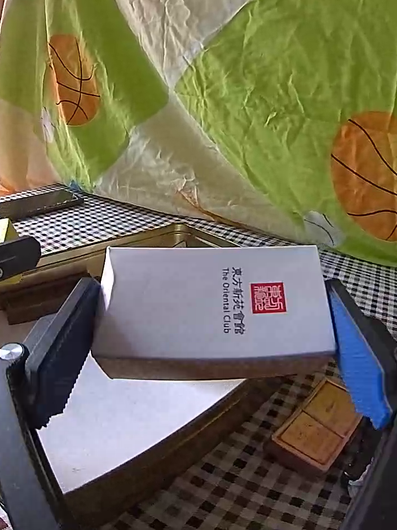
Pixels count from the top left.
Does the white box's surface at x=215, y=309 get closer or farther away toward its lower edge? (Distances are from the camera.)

closer

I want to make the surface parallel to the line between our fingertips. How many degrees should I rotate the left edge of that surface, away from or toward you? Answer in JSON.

{"turn": "toward", "degrees": 1}

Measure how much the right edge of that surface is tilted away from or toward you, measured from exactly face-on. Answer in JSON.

{"direction": "none", "degrees": 0}

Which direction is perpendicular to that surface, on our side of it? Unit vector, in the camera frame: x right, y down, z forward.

[-0.03, -0.50, -0.86]

